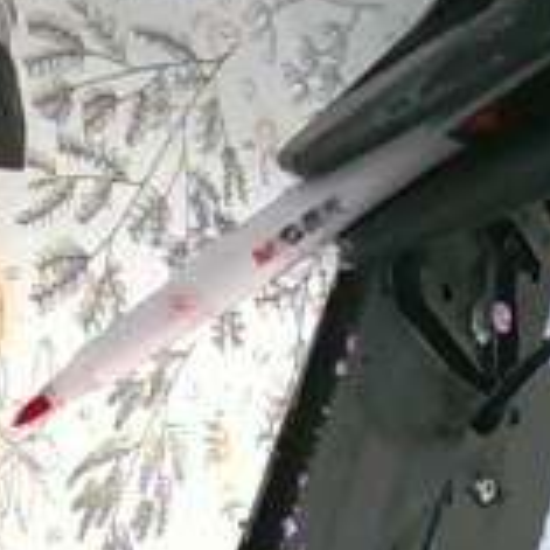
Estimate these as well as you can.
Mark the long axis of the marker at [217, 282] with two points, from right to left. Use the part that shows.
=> [445, 126] and [13, 421]
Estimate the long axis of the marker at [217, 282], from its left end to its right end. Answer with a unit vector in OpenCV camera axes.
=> x=0.84, y=-0.54, z=-0.03
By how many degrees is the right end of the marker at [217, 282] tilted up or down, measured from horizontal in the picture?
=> up by 34°
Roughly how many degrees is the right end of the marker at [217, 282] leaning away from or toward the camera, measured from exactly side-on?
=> toward by 4°
